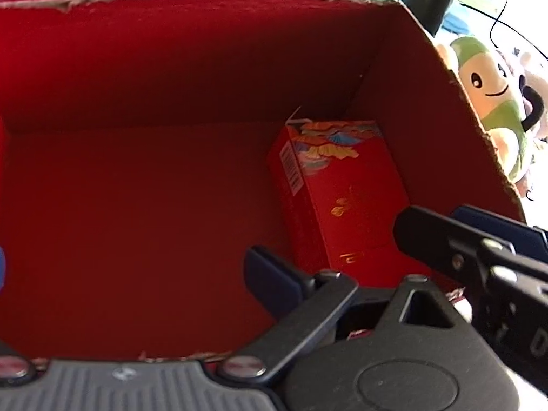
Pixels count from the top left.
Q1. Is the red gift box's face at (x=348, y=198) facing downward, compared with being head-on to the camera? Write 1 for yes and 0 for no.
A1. 0

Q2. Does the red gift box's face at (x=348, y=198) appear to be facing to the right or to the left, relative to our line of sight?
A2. right

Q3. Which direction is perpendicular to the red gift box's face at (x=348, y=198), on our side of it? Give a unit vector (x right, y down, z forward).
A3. x=0.31, y=-0.45, z=-0.84

